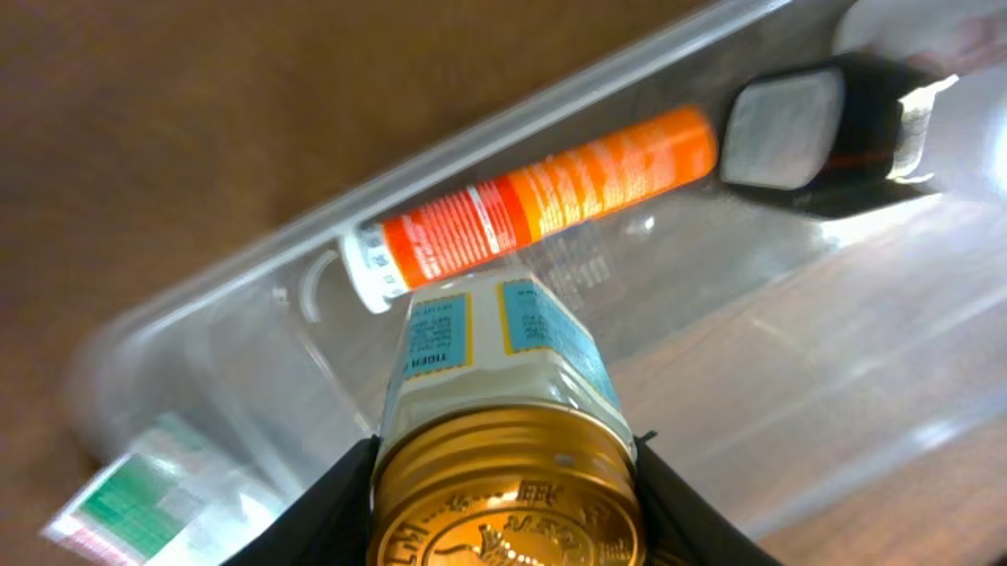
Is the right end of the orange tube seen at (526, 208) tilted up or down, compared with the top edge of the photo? up
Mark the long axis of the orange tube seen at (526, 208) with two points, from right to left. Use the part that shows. (713, 134) and (351, 278)
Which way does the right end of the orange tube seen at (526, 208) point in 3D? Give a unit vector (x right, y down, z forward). x=0.93, y=-0.37, z=0.01
